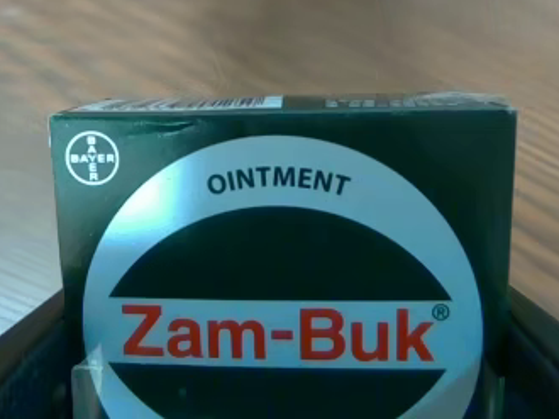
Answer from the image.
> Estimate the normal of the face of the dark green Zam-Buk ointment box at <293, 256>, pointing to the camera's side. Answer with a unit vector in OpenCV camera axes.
x=-0.05, y=0.24, z=-0.97
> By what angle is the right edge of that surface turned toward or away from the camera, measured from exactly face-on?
Toward the camera by 1 deg.
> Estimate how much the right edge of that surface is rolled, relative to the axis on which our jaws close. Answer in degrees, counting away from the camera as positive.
-4
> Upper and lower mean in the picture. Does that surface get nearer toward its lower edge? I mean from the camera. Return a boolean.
False
